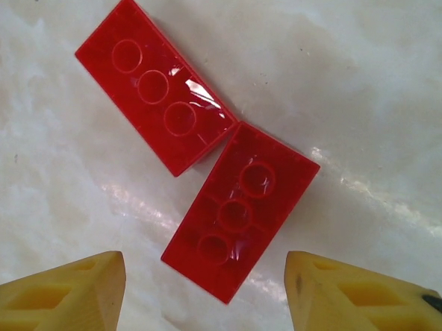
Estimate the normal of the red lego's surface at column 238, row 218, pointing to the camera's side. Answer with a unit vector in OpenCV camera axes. (-0.12, 0.12, -0.98)
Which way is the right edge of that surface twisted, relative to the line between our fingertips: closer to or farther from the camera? closer to the camera
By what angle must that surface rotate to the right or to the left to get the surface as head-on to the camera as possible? turn it 4° to the right
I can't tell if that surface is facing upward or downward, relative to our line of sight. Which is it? downward
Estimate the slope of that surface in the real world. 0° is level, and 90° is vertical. 3°
